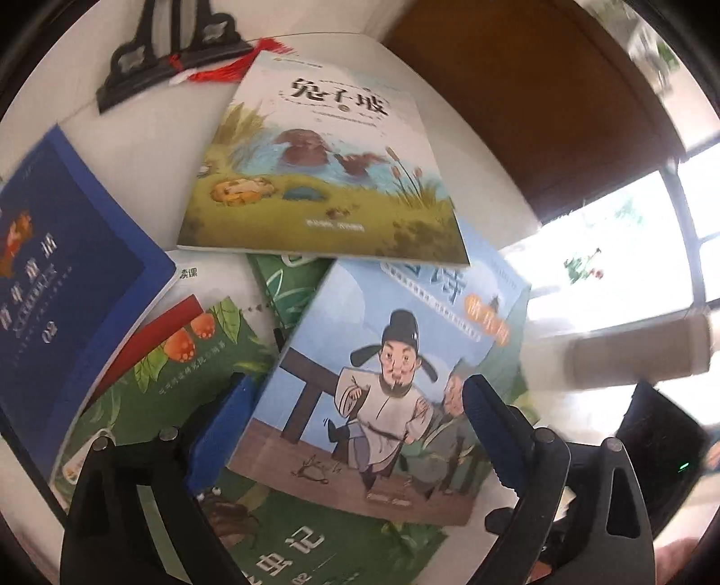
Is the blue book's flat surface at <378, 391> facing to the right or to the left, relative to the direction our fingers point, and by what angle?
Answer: to the right by 26°
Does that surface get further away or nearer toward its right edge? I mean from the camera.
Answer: further away
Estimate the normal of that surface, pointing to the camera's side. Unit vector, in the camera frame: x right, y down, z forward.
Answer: [0.41, -0.24, -0.88]
